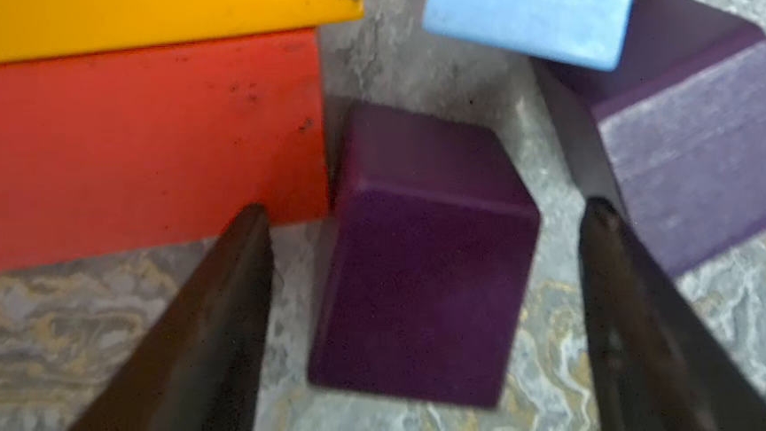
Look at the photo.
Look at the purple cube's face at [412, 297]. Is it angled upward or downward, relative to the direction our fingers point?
up
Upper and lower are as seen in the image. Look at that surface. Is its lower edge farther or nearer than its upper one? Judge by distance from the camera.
farther
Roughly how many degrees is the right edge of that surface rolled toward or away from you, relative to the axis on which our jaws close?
away by 8 deg
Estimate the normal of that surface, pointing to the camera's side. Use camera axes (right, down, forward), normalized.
x=0.07, y=0.46, z=-0.89
